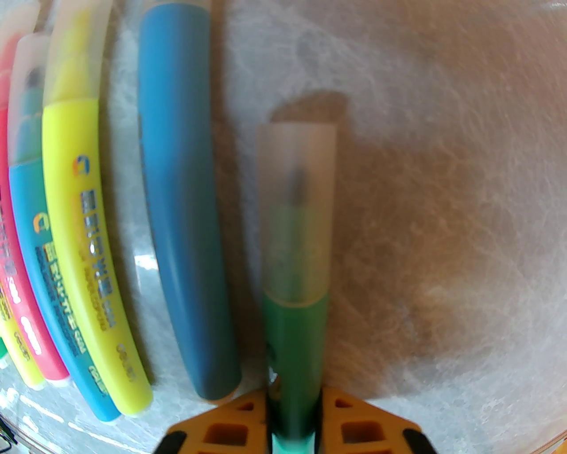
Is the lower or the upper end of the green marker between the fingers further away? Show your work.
Ends: upper (296, 123); lower (291, 452)
Axis, lower to upper (right, down, forward): x=0.00, y=-0.97, z=-0.26
Result: the lower end
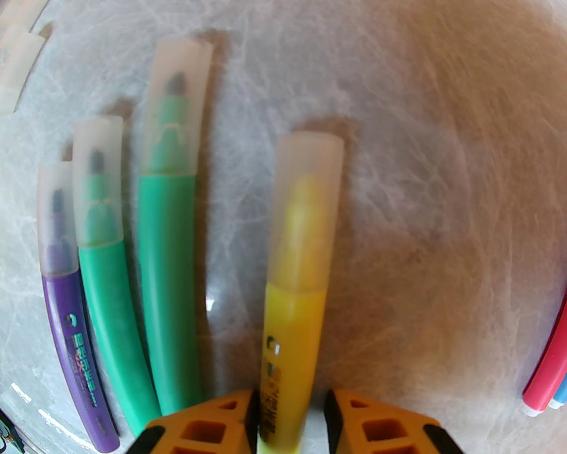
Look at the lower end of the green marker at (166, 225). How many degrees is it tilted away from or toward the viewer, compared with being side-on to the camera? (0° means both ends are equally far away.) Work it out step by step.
Ends: lower (182, 414); upper (187, 39)
Axis, upper to lower (right, down, forward): x=-0.05, y=0.99, z=0.09
Result: away from the viewer by 8°
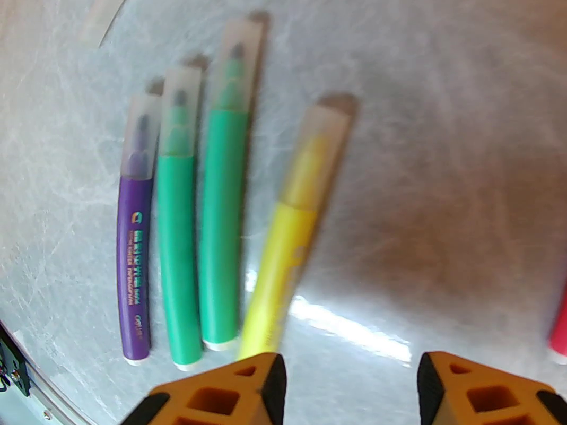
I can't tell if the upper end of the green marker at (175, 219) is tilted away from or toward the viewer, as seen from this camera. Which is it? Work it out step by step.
Ends: upper (185, 67); lower (188, 370)
Axis, lower to upper (right, down, forward): x=0.03, y=-0.99, z=-0.12
Result: toward the viewer
